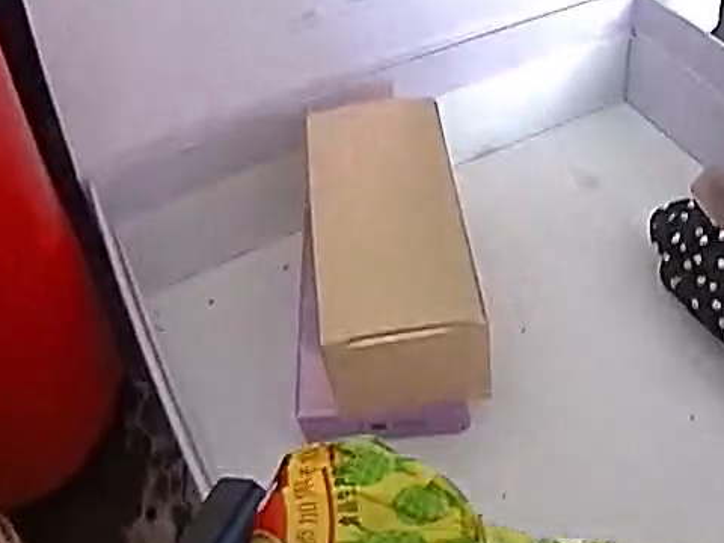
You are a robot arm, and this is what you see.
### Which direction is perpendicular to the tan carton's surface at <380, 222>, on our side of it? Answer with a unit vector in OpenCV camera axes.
[-0.11, -0.68, -0.73]

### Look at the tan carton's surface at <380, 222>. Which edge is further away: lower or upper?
The upper edge

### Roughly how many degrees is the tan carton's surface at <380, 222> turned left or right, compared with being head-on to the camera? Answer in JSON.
{"direction": "left", "degrees": 7}

